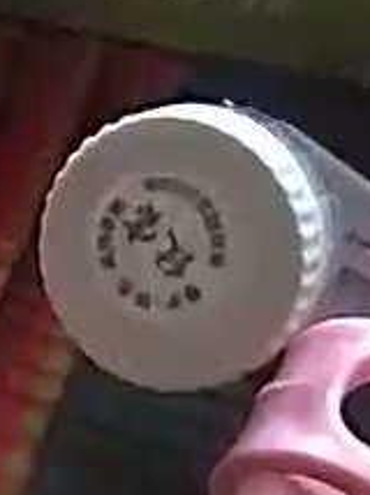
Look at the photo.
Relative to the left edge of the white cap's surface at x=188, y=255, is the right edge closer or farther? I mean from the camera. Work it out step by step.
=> Normal (right, down, forward): (-0.30, 0.12, -0.95)
Result: Closer
